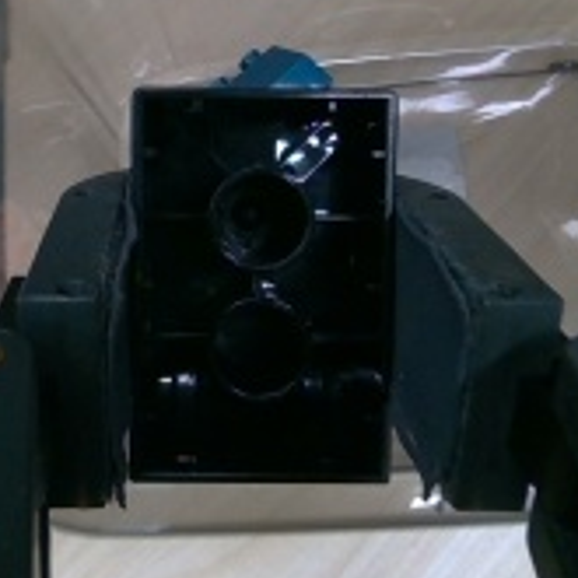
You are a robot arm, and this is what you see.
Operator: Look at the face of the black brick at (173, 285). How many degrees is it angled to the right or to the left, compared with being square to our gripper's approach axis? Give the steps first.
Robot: Normal (right, down, forward): (0.10, 0.08, -0.99)
Fingers: (-0.12, -0.41, 0.90)
Result: to the left by 2°
